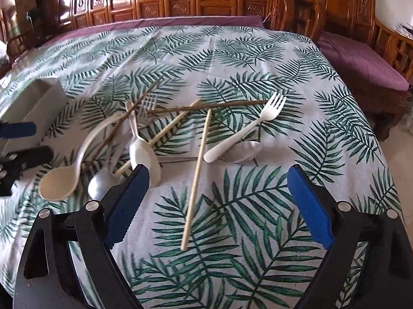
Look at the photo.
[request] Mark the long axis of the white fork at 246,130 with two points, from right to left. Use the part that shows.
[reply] 286,97 and 205,161
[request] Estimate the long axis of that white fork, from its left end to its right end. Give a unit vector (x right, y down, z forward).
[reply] x=0.75, y=-0.55, z=0.38
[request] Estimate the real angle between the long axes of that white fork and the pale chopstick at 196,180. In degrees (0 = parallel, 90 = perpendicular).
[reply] 41 deg.
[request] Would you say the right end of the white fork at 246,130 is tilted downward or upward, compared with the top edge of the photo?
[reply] Up.
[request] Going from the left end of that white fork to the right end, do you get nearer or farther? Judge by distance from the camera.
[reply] Farther.
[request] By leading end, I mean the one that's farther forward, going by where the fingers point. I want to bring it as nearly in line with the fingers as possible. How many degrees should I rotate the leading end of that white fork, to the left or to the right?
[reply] Turn it 49 deg left.
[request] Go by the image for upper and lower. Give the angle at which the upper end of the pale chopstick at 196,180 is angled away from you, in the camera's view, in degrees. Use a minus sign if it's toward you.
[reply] 33
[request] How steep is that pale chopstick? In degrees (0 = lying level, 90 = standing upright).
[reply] 2 deg.
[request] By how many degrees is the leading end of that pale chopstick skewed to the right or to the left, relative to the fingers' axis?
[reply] 6 deg right.
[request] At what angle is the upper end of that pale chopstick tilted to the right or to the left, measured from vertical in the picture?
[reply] 10 deg right.
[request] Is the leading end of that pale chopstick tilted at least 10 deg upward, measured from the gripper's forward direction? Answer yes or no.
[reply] Yes.
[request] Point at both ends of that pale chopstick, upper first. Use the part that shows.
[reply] 209,108 and 183,250
